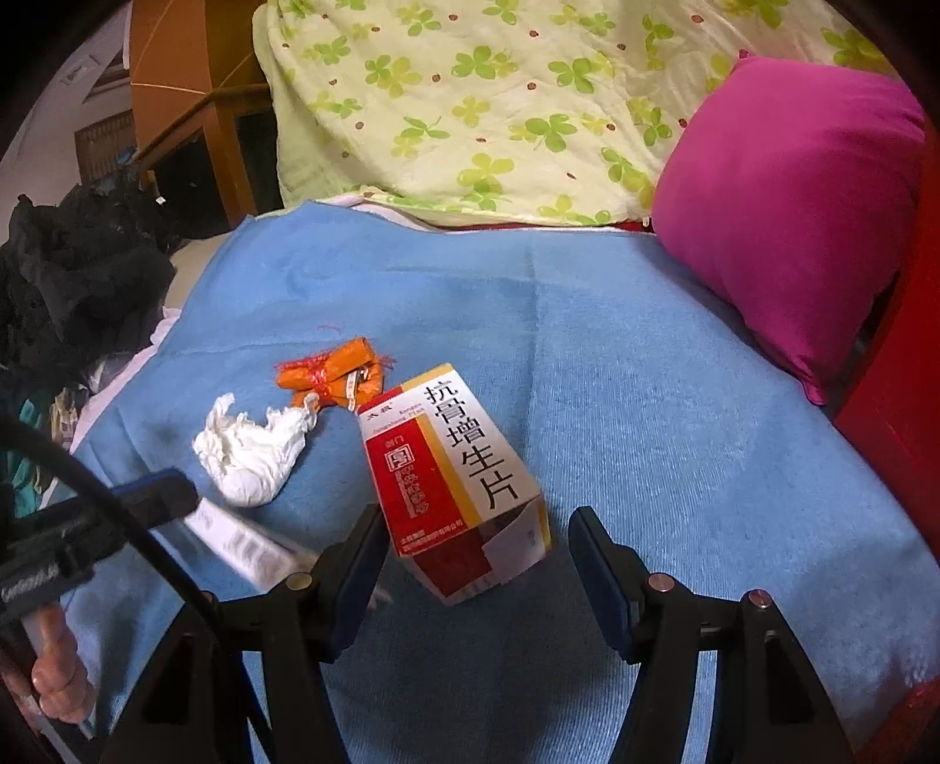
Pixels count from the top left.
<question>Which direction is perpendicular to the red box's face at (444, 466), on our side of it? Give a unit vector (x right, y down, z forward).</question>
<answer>(-0.21, -0.76, -0.61)</answer>
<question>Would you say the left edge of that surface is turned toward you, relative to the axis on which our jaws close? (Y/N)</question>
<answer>N</answer>
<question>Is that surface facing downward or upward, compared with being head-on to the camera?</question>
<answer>Up.</answer>
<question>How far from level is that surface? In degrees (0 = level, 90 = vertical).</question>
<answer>5°.</answer>
